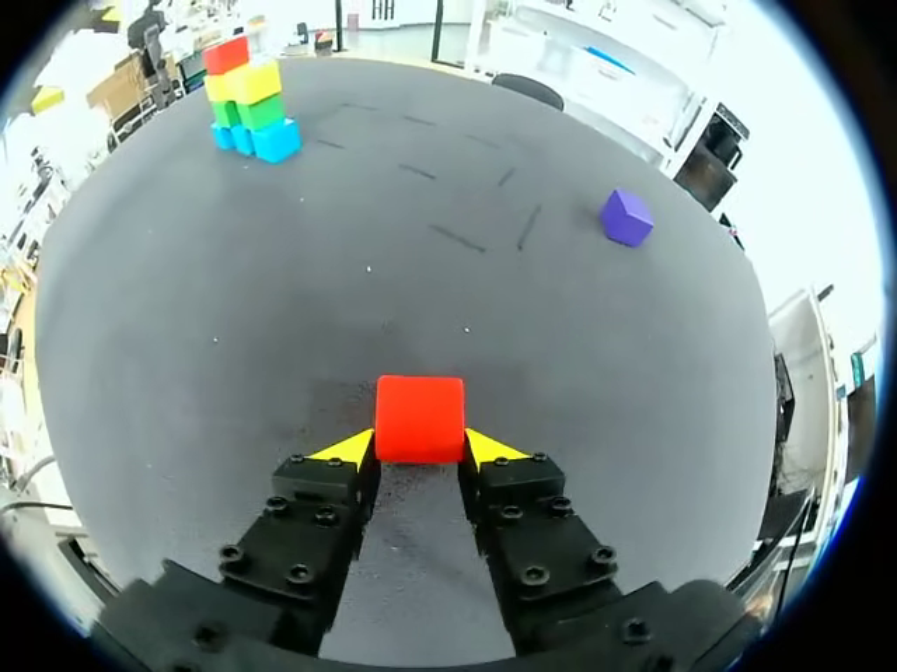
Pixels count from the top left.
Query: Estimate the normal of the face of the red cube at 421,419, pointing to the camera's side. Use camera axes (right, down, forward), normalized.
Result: (0.13, -0.39, -0.91)
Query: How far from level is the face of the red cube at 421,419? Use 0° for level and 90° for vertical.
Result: 1 deg
